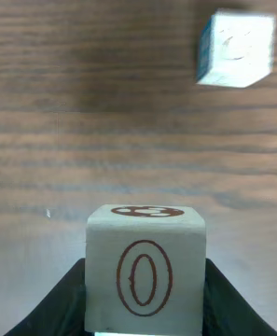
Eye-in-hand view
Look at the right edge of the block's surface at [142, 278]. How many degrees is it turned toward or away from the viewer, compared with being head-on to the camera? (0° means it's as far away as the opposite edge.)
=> 0°
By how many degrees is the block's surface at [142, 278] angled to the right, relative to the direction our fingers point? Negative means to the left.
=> 0
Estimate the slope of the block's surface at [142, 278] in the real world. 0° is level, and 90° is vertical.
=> 3°
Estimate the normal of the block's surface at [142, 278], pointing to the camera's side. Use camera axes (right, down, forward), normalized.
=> (-0.01, 0.03, -1.00)
